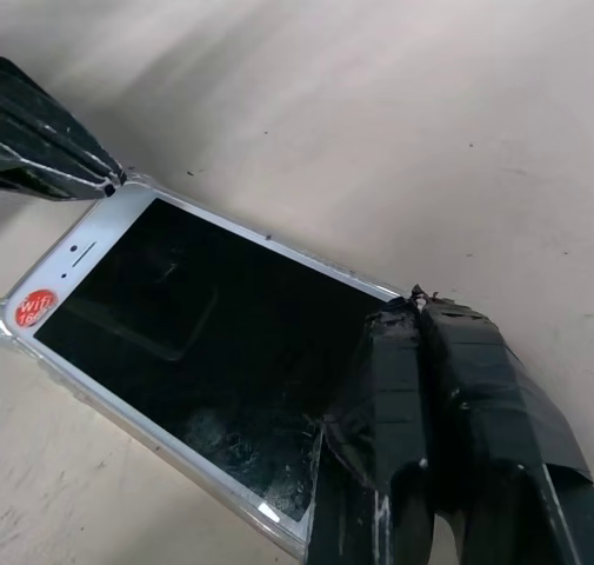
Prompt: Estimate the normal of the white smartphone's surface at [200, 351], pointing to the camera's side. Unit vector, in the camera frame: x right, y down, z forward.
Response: x=-0.30, y=-0.49, z=-0.82

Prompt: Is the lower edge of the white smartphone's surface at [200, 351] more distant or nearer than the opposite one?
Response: nearer

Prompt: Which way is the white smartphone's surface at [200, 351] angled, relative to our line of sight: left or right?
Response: left

